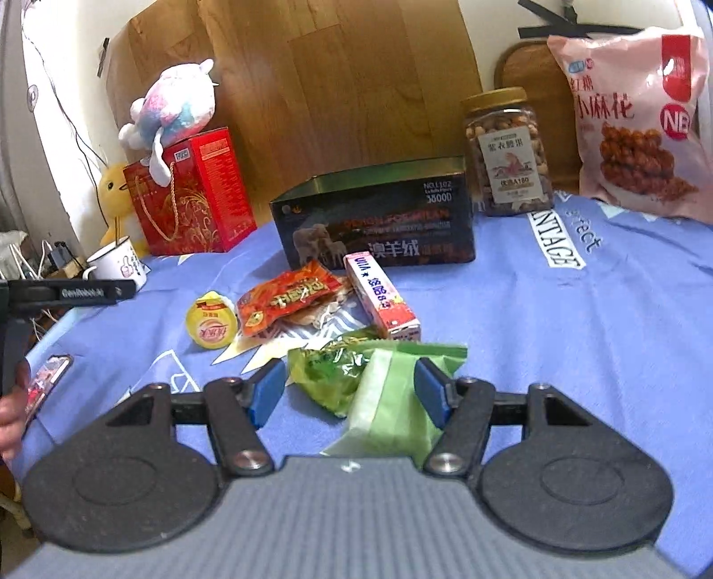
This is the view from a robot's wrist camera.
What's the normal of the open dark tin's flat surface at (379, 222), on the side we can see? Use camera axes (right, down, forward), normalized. (-0.31, 0.51, -0.80)
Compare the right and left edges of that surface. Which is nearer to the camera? right
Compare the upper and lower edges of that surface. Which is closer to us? upper
